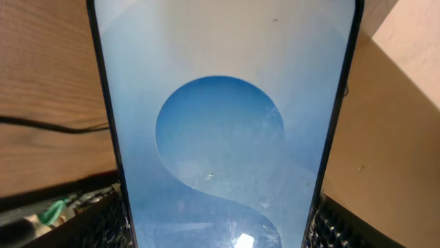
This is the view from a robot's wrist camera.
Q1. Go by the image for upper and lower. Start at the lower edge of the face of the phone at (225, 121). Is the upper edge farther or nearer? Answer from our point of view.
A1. Nearer.

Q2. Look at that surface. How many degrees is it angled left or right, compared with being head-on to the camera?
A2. 1° left.

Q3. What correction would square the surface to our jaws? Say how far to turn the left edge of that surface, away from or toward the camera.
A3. Turn it 1° toward the camera.

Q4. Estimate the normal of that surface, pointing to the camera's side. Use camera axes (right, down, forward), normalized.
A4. x=-0.03, y=0.37, z=-0.93

